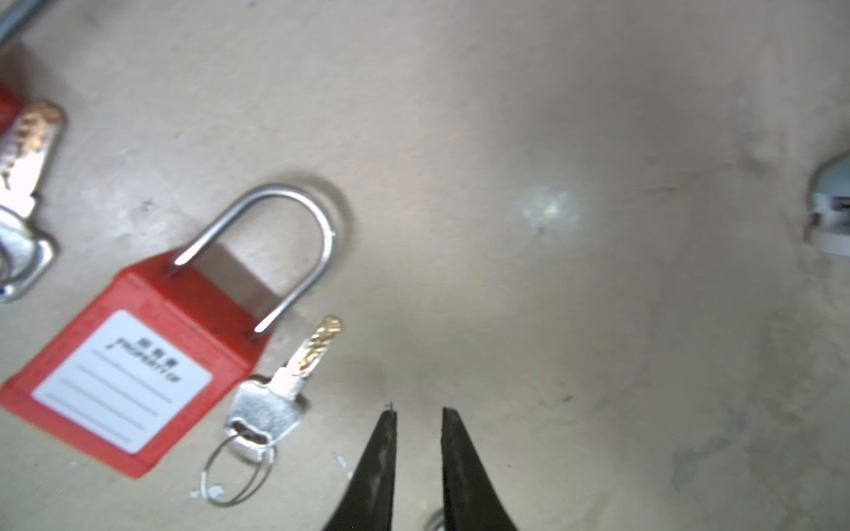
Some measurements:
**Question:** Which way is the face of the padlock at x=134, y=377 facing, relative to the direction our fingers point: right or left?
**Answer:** Right

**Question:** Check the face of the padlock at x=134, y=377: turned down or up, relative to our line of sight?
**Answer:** Down

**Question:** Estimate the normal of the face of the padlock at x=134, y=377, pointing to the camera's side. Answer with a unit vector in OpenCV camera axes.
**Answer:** x=0.24, y=0.26, z=-0.94

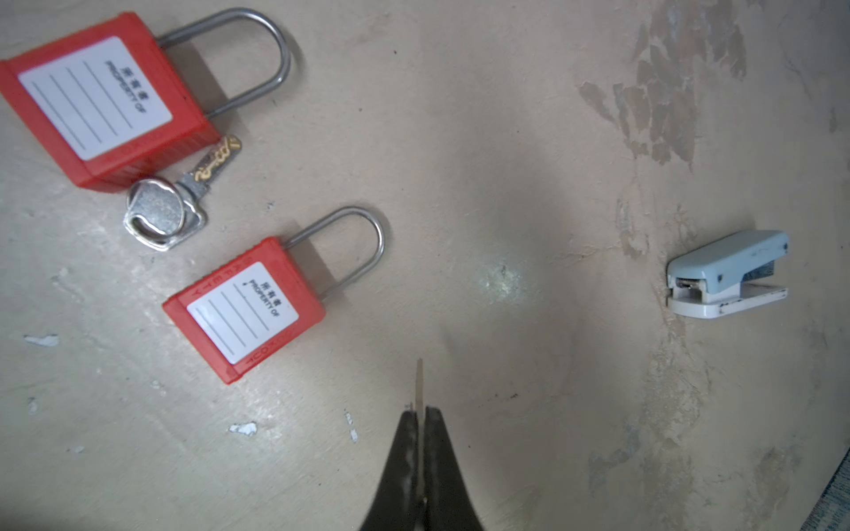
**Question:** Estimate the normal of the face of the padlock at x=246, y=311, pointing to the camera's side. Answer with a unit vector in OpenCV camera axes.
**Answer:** x=0.34, y=0.11, z=-0.93

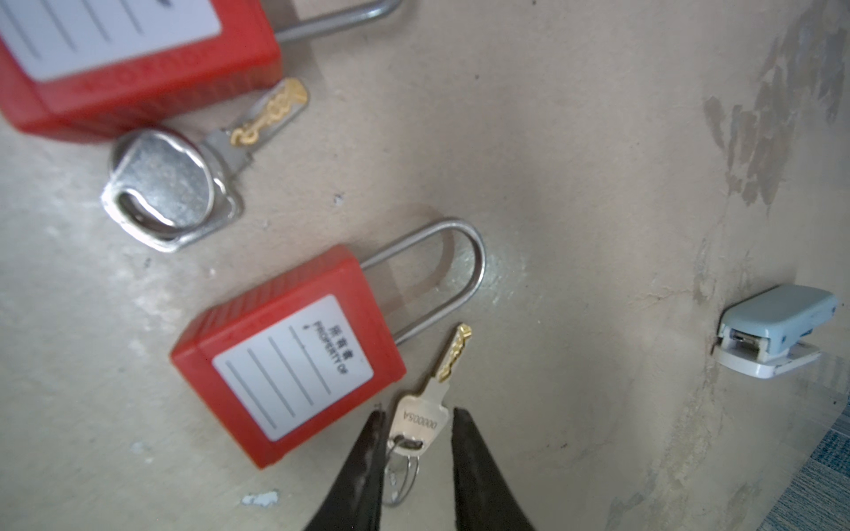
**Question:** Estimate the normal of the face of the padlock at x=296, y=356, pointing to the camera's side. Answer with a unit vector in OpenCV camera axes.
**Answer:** x=0.41, y=0.24, z=-0.88

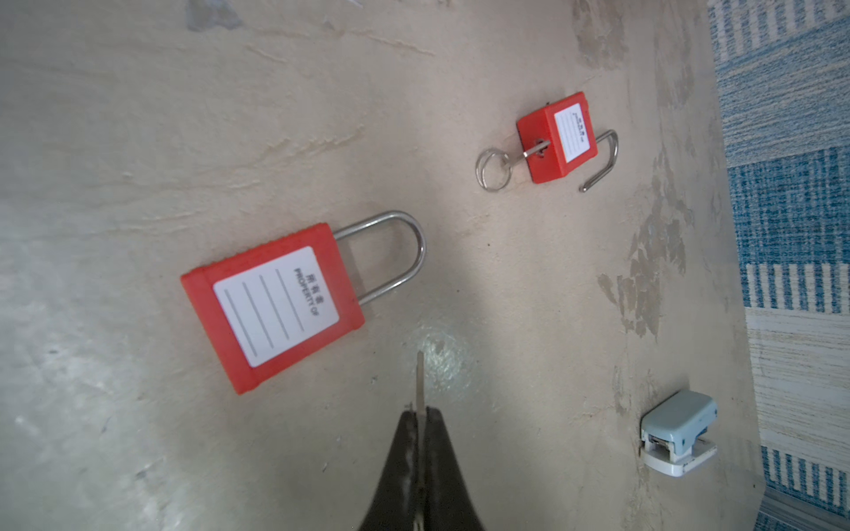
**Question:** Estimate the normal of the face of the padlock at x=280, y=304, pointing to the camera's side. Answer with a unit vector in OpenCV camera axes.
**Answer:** x=0.54, y=0.01, z=-0.84

